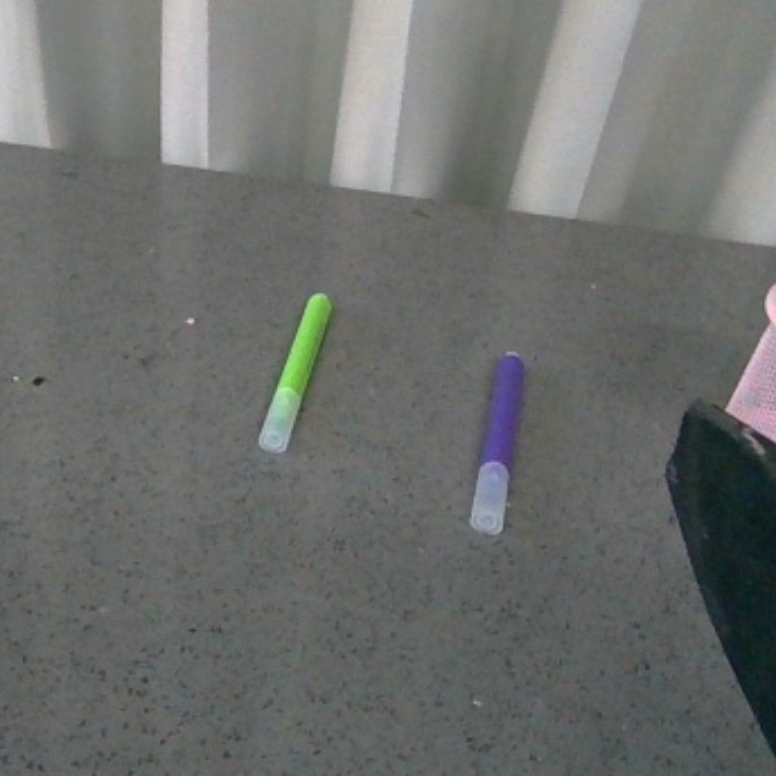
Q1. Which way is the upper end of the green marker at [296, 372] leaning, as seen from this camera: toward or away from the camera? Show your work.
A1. Ends: upper [324, 294]; lower [269, 451]
Axis, lower to upper (right, down, forward): [0.14, -0.64, 0.76]
Result: Away.

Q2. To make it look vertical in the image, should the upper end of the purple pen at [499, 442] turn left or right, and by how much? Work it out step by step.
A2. Ends: upper [514, 353]; lower [484, 533]
Result: Turn it left by 9°.

